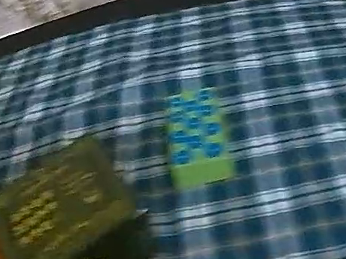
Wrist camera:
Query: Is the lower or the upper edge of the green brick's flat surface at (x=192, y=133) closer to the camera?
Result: Lower.
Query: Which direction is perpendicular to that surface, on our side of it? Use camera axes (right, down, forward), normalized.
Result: [-0.22, -0.74, -0.63]
